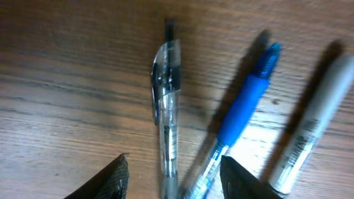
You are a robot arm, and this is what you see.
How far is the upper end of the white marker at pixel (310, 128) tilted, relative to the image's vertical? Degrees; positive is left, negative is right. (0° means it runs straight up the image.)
-30

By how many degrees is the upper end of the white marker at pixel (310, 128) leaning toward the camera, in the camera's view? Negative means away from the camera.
17

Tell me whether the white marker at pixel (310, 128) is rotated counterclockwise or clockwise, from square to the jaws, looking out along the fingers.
clockwise

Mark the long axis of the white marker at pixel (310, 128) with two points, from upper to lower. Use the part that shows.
(351, 56) and (274, 191)

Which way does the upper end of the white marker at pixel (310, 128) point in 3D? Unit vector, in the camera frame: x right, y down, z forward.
x=0.23, y=-0.91, z=-0.34

